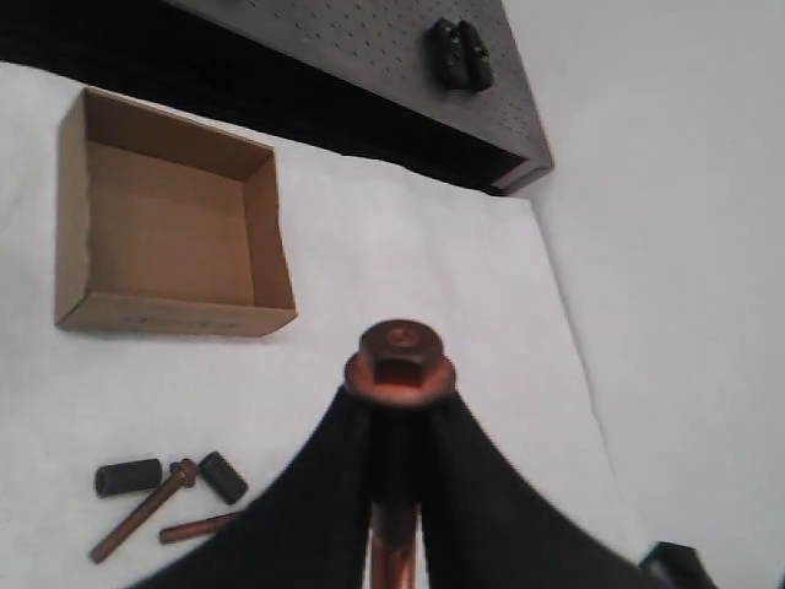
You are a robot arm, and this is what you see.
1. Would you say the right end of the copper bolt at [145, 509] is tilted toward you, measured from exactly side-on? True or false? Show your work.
Ends: right [194, 463]; left [92, 560]
Axis, left to right (right, down, forward): [0.52, -0.51, 0.69]
Result: false
